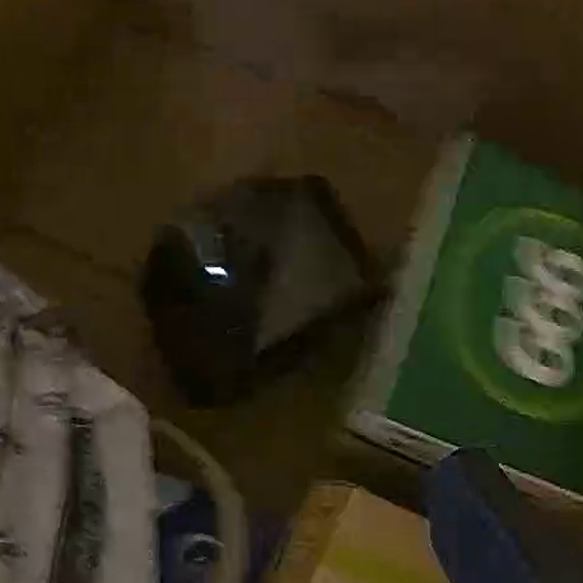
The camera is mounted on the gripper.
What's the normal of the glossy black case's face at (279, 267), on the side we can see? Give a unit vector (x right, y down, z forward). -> [0.05, -0.19, -0.98]
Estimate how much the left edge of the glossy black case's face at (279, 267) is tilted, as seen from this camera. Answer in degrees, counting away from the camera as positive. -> -2
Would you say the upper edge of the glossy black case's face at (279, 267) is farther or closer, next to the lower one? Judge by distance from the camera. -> Farther
